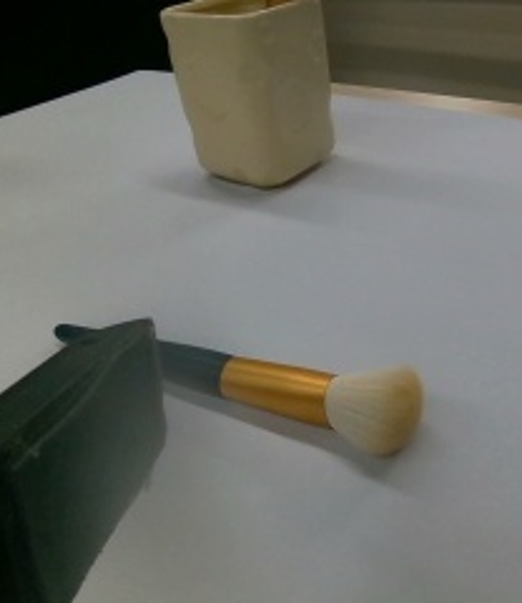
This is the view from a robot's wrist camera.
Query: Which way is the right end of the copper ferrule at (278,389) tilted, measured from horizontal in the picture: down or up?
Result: Down.
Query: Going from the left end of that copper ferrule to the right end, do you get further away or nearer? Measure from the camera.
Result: Nearer.
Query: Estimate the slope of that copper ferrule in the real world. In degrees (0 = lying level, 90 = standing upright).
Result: 2°.
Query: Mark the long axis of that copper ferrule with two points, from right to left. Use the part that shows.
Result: (333,403) and (222,374)
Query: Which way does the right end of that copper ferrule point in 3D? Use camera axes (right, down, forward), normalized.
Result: (0.82, 0.16, -0.54)
